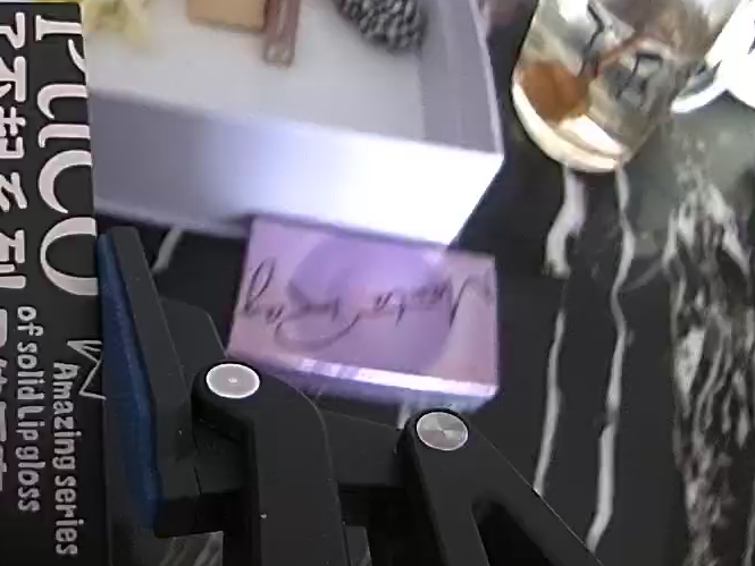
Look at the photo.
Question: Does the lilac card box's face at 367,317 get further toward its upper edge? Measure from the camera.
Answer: Yes.

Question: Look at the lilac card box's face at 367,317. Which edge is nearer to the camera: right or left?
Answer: Left.

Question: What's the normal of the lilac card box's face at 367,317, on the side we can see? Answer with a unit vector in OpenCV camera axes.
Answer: x=0.31, y=-0.47, z=-0.83

